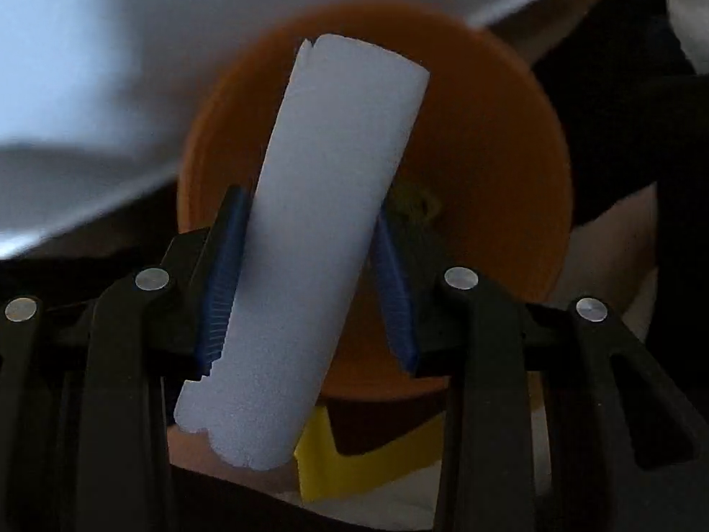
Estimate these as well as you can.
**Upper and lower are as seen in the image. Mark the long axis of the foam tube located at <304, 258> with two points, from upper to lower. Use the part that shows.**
<369, 44> and <233, 465>

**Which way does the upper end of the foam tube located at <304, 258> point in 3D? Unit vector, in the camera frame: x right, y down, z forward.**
x=0.29, y=-0.94, z=-0.16

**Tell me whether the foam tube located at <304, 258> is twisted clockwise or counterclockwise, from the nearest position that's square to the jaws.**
clockwise

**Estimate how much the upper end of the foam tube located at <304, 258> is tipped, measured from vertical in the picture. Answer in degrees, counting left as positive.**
-18

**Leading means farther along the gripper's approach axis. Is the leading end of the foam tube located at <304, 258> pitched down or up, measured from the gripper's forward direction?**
up

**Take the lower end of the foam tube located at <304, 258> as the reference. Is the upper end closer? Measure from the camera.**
yes

